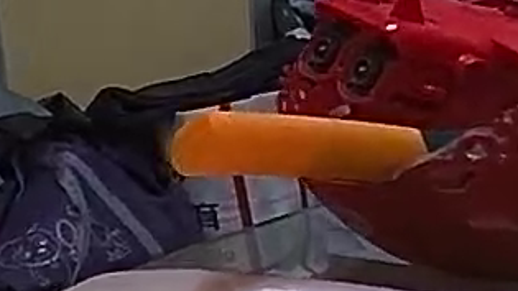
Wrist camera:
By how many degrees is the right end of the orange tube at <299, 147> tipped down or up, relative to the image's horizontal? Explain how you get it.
Ends: right <428, 161>; left <169, 142>
Result: Down by 4 degrees
